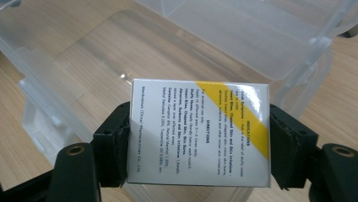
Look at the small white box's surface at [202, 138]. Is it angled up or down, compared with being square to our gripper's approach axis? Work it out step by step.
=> Normal (right, down, forward): (0.01, -0.15, -0.99)
Fingers: (-0.01, -0.31, 0.95)
Result: up
